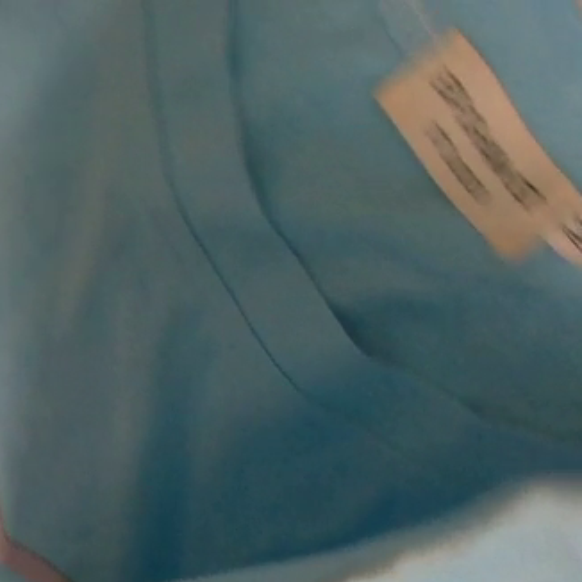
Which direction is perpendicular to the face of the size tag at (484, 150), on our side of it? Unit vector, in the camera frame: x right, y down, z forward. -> (0.00, 0.24, -0.97)
